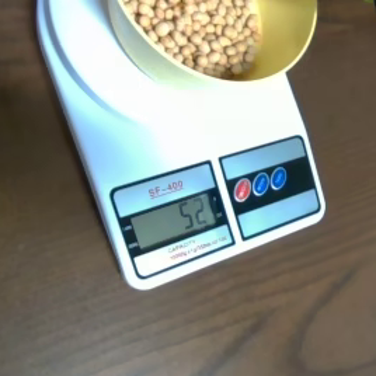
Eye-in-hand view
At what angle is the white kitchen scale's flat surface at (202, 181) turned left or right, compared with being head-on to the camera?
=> right by 24°
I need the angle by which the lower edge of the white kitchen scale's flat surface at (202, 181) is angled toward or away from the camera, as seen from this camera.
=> toward the camera by 10°
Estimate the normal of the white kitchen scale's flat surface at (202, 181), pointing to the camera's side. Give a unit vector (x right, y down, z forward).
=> (0.37, -0.14, -0.92)
